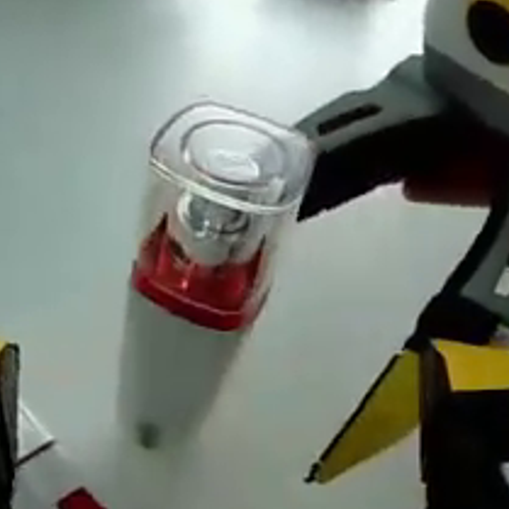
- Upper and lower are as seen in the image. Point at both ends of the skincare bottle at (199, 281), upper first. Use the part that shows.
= (250, 112) and (147, 447)
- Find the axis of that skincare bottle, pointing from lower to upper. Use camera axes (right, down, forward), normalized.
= x=0.27, y=-0.76, z=-0.59
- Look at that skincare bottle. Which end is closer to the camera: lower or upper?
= the upper end
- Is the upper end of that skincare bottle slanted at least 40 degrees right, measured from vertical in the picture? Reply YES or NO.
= NO
